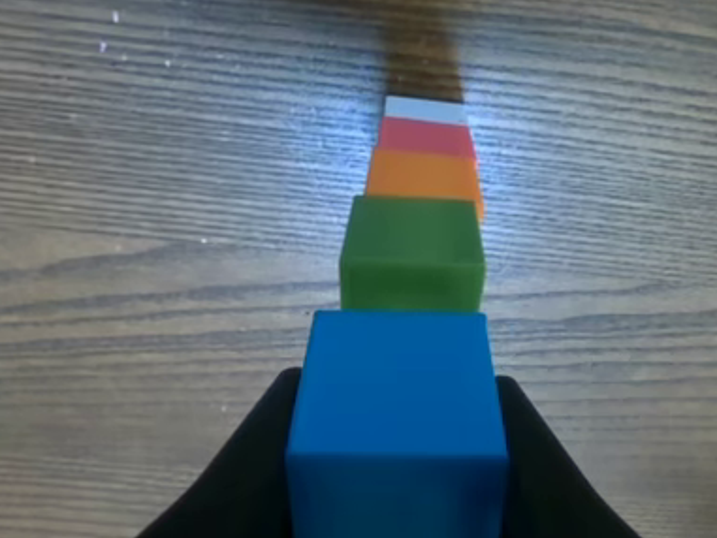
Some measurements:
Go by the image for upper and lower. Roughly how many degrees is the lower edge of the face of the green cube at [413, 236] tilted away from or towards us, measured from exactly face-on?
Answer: 51° towards us.
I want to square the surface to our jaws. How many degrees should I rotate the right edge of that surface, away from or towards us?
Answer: Turn it 1° towards us.
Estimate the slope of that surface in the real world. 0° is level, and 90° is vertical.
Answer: 80°.
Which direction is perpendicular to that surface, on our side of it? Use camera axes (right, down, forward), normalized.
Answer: (0.00, -0.74, -0.67)
